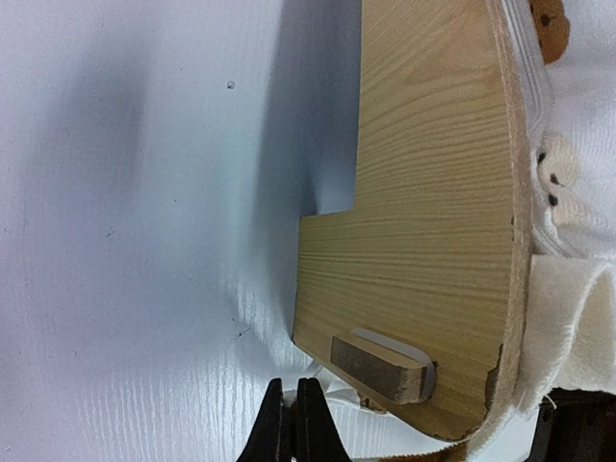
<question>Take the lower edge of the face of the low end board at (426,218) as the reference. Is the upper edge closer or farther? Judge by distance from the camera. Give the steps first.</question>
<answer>Normal (right, down, forward): [-0.90, -0.12, -0.42]
Result: Farther</answer>
